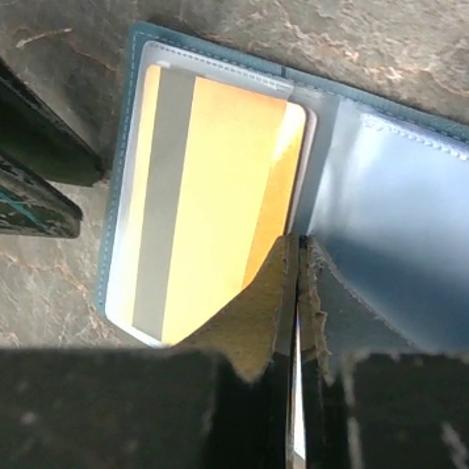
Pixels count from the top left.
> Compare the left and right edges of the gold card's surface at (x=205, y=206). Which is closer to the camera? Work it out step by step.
Normal (right, down, forward): (-0.62, 0.18, -0.76)
Result: The right edge.
